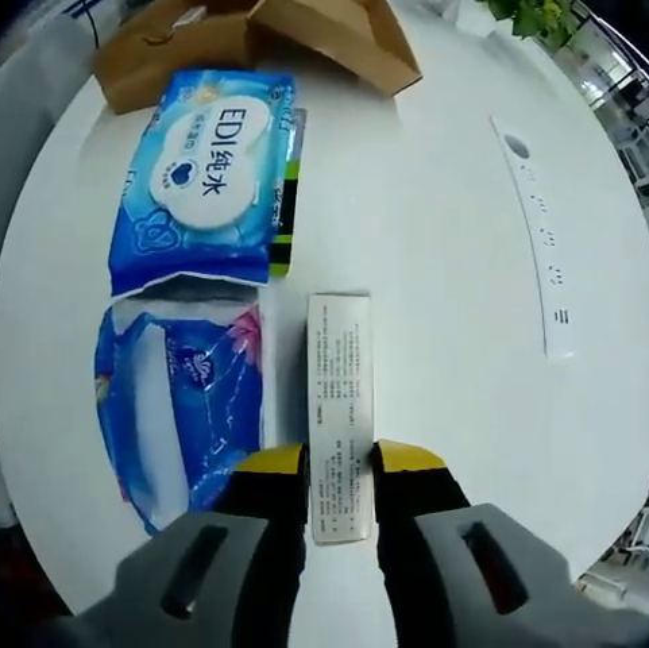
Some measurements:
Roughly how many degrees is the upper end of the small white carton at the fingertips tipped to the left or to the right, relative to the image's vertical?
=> Left by 1 deg.
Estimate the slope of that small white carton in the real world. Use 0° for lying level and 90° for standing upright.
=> 7 deg.
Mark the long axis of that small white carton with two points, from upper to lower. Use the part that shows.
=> (338,294) and (342,543)
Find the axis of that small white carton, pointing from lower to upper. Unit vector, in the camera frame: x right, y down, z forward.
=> x=0.00, y=-0.97, z=0.25
